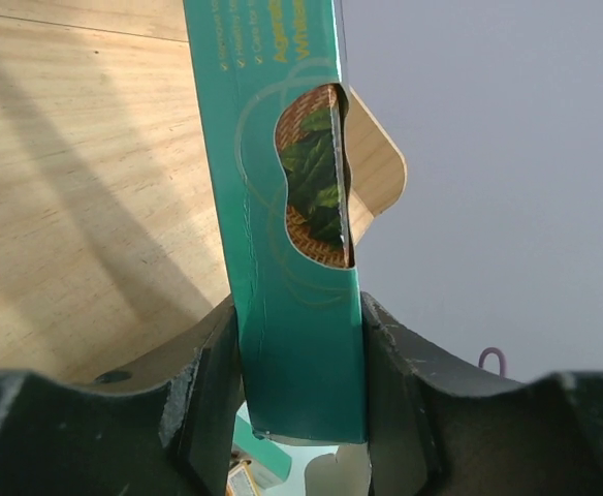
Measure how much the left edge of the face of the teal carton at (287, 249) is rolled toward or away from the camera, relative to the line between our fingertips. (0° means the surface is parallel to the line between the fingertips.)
12 degrees away.

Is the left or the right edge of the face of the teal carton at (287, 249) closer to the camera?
Right.

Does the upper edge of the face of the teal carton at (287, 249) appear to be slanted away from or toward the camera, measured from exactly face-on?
Toward.

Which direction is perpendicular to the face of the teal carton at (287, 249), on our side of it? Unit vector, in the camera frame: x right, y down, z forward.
x=-0.22, y=0.17, z=-0.96

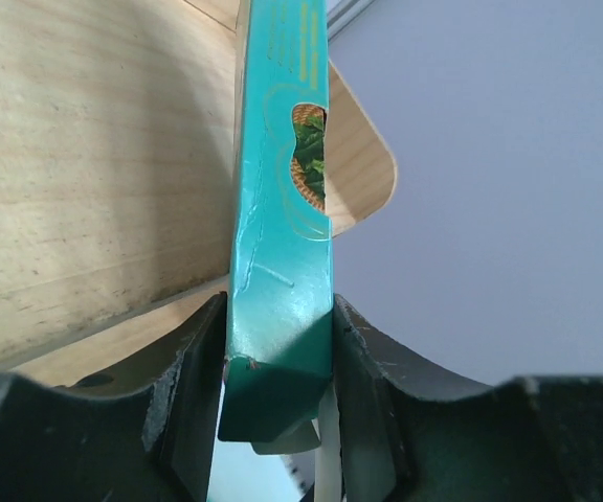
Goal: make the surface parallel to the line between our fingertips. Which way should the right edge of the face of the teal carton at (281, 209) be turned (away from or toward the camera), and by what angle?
Turn it 20 degrees toward the camera.

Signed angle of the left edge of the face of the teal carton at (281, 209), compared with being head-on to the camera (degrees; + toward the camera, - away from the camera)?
22

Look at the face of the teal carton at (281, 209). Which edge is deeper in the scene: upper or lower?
Upper.

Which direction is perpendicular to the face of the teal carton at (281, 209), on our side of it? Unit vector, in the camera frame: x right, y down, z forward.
x=0.38, y=-0.36, z=-0.85

